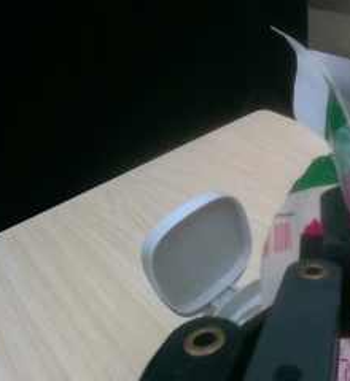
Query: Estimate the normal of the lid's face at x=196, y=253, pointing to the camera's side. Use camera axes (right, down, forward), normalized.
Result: (0.60, 0.36, -0.71)
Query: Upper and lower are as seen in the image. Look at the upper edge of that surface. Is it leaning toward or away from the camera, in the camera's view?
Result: Toward
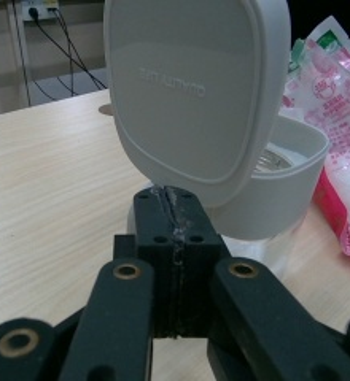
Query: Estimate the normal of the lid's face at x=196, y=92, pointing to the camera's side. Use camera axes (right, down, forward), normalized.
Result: (-0.69, 0.36, -0.63)
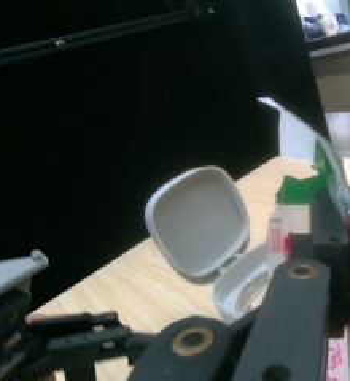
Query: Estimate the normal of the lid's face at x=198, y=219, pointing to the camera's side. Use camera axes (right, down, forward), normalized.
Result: (0.52, 0.07, -0.85)
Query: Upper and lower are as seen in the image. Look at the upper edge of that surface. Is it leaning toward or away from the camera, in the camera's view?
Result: Toward
